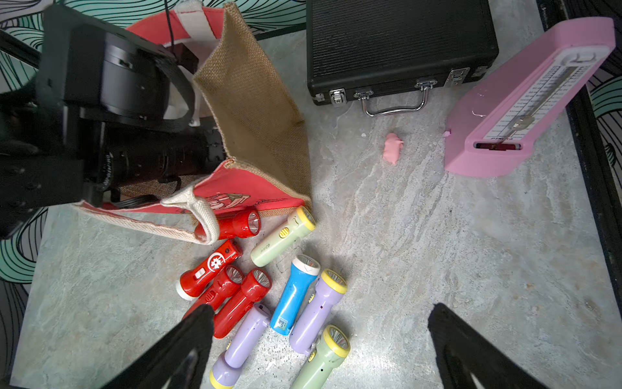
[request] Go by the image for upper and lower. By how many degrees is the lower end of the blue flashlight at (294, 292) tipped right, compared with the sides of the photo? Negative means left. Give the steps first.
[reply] Ends: lower (278, 332); upper (308, 256)
Result: -21
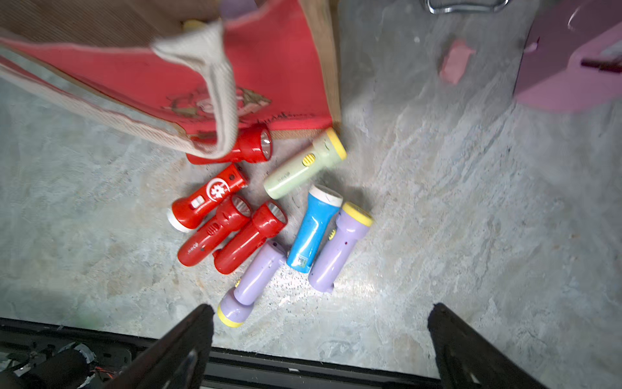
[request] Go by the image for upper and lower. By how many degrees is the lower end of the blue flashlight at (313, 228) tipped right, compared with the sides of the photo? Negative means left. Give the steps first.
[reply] Ends: lower (297, 270); upper (328, 188)
Result: -21
